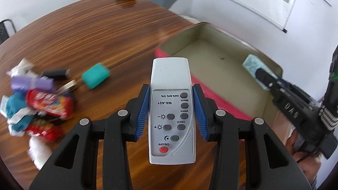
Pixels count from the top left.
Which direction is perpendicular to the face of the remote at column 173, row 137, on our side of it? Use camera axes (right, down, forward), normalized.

[-0.01, -0.26, -0.97]

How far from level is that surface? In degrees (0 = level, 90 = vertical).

15 deg

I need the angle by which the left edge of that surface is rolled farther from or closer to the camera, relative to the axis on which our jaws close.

farther from the camera by 1 deg

